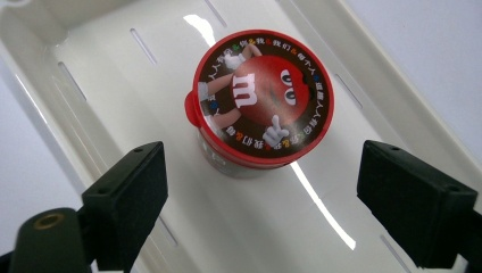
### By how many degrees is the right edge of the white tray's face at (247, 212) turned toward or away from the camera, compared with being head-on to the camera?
11 deg away

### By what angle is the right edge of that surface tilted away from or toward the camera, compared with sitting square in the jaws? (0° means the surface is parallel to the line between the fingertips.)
9 deg away

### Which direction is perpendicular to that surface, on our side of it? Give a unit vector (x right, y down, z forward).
[0.17, -0.21, -0.96]

